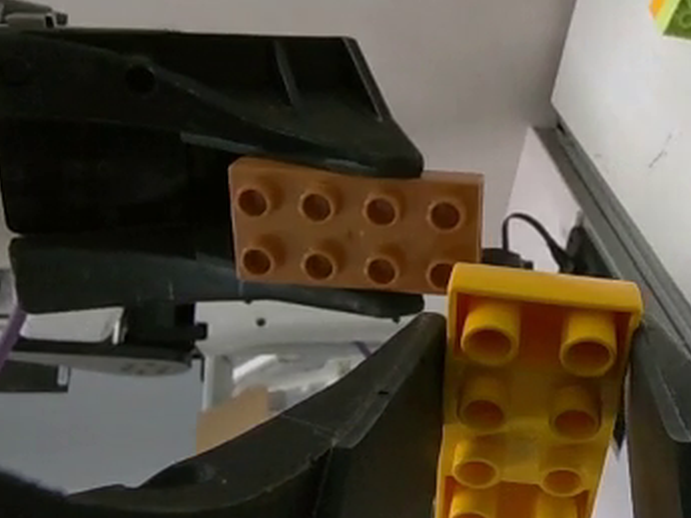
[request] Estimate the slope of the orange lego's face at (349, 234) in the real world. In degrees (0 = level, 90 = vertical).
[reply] 63 deg
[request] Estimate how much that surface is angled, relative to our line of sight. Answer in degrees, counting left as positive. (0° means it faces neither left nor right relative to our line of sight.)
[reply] 24
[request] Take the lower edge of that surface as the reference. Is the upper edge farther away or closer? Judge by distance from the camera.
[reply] closer
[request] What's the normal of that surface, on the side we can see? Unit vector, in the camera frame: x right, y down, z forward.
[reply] (-0.38, 0.37, -0.85)
